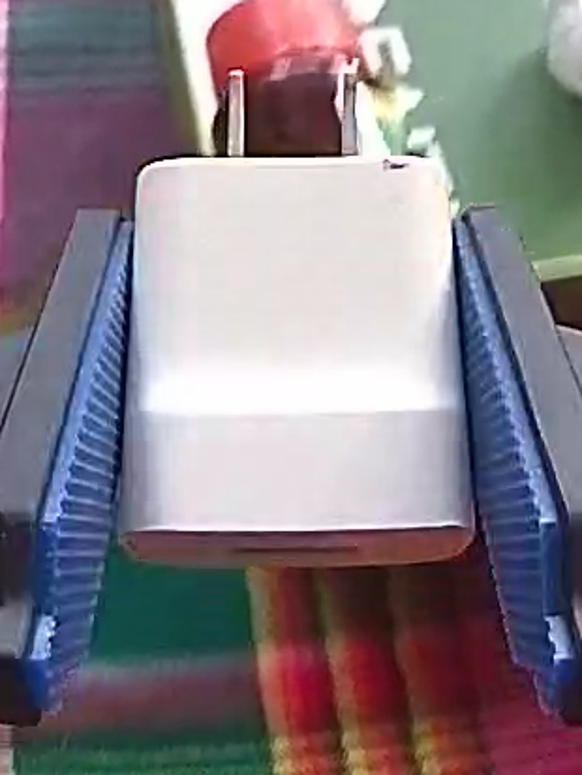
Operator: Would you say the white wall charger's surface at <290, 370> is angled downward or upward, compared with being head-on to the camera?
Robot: up
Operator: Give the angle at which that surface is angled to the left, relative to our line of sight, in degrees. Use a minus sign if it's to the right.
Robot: 4
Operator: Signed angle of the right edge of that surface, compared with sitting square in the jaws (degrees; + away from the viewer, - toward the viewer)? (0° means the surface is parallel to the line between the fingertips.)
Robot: -5
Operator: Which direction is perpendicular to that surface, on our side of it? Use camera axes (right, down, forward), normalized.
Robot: [-0.06, -0.24, -0.97]
